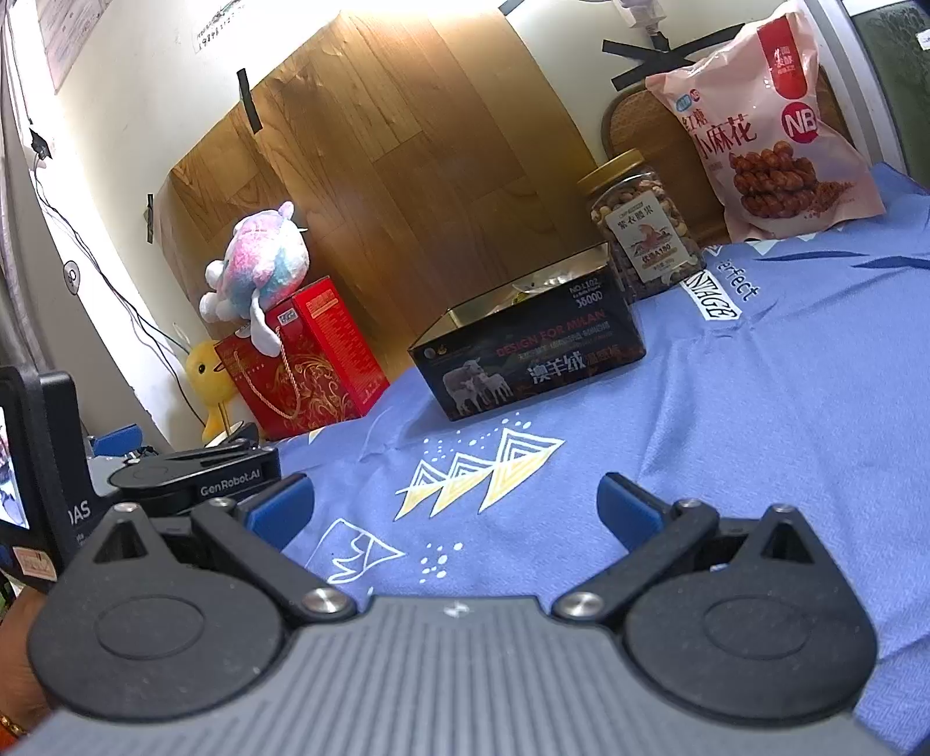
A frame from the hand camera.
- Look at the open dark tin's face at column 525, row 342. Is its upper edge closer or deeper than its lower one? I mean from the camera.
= Closer
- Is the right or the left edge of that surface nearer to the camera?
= The right edge
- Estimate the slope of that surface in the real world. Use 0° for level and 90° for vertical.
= 85 degrees
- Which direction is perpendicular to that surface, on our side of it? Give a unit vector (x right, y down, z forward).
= (-0.30, 0.46, -0.84)
